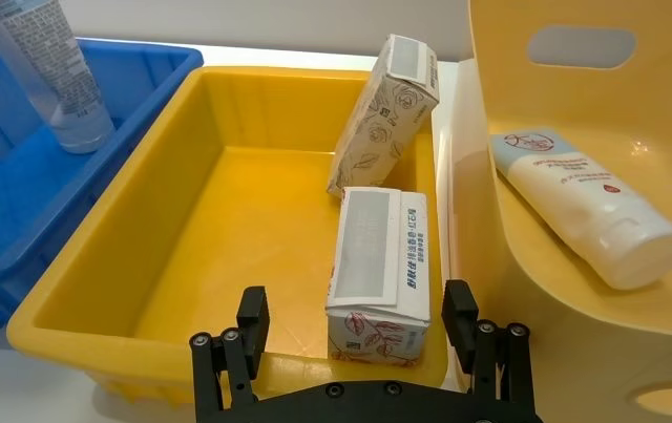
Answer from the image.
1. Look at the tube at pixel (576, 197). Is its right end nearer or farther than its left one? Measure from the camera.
nearer
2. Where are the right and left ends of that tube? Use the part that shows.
(659, 278) and (503, 125)
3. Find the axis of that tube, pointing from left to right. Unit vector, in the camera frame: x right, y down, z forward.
x=0.14, y=0.58, z=-0.80
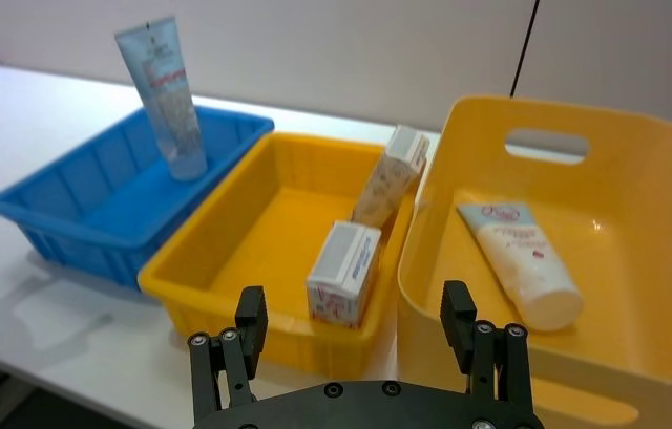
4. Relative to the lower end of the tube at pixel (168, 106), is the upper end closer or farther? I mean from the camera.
closer
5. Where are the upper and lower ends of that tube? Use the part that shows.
(141, 21) and (192, 179)
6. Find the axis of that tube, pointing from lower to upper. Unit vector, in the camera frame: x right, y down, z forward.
x=-0.08, y=-0.83, z=-0.55
